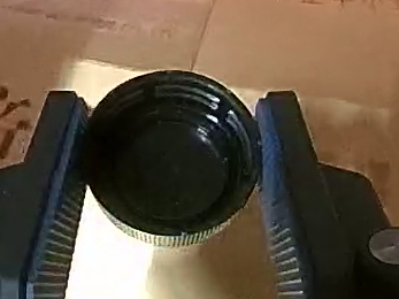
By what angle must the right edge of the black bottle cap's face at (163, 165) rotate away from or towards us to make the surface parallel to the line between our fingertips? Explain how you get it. Normal (right, down, forward): [0.03, -0.03, -1.00]
Line between the fingertips: [1.00, 0.00, 0.04]
Result: 0 degrees
